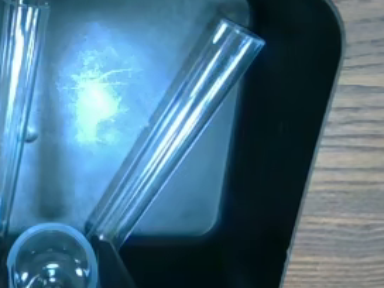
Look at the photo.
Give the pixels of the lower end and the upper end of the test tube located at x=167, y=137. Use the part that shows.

x=98, y=242 and x=238, y=26

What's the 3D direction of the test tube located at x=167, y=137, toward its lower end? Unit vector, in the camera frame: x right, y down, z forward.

x=-0.52, y=0.79, z=0.33

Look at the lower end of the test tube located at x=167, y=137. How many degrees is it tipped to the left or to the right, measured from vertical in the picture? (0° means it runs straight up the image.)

Left by 33°

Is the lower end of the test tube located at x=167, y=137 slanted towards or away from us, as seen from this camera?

Away

